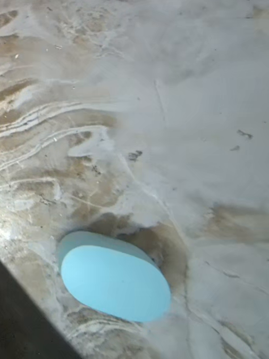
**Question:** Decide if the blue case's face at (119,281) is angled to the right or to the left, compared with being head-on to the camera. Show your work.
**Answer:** Normal (right, down, forward): (0.27, 0.32, -0.91)
Result: right

